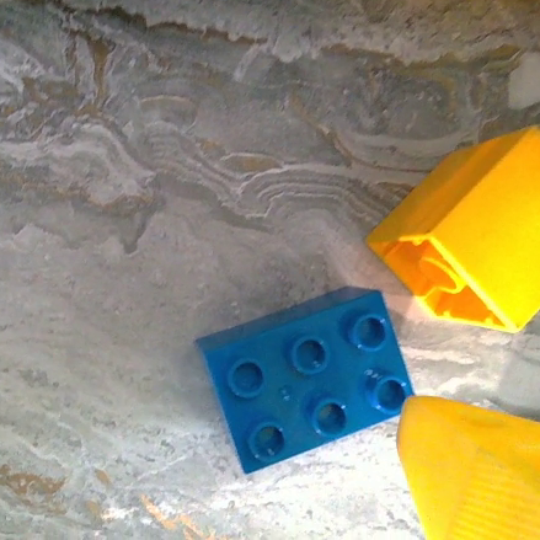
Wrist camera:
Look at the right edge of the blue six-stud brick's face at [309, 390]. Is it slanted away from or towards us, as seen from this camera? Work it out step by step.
Normal (right, down, forward): x=0.28, y=-0.01, z=-0.96
Result: away

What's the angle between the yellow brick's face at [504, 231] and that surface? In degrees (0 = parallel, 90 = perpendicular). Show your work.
Normal (right, down, forward): x=0.27, y=0.02, z=-0.96
Other normal: x=0.28, y=-0.01, z=-0.96
Result: 2 degrees

